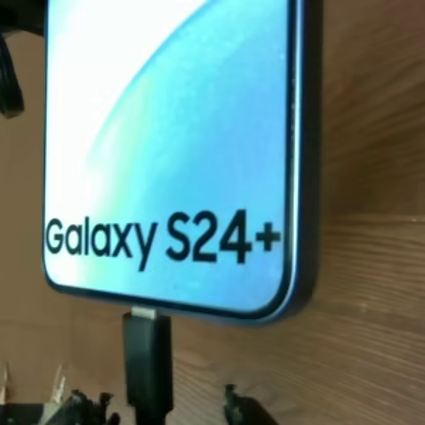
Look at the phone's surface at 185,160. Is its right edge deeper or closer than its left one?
closer
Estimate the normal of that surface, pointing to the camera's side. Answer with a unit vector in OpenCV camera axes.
[-0.62, -0.06, -0.78]
